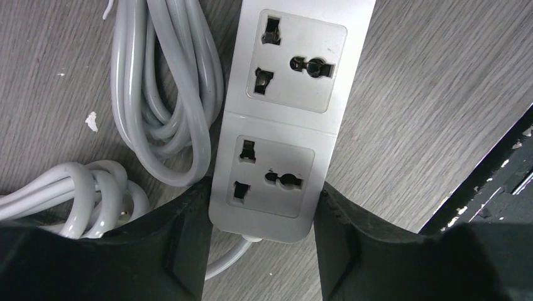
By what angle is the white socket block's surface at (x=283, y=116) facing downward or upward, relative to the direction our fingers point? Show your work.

Normal (right, down, forward): [-0.03, 0.25, -0.97]
Fingers: [0.00, -0.76, 0.65]
Result: 35 degrees up.

